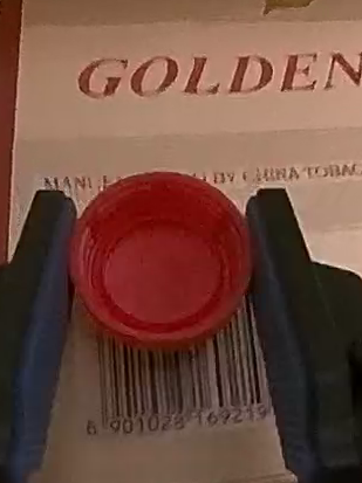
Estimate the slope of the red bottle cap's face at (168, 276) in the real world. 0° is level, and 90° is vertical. 9°
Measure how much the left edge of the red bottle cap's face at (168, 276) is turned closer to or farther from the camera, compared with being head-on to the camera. closer by 2°
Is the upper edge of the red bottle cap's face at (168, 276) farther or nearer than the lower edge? farther
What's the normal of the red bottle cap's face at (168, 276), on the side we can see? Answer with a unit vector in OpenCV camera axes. x=0.04, y=-0.24, z=-0.97
